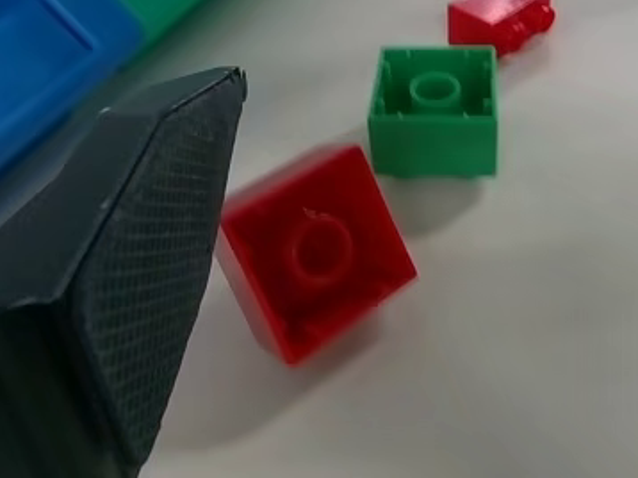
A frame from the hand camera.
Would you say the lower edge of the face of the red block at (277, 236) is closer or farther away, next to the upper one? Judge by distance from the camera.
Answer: Farther away
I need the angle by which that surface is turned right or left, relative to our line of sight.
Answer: 11° right
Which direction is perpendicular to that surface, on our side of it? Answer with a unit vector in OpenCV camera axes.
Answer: x=0.24, y=0.22, z=-0.95
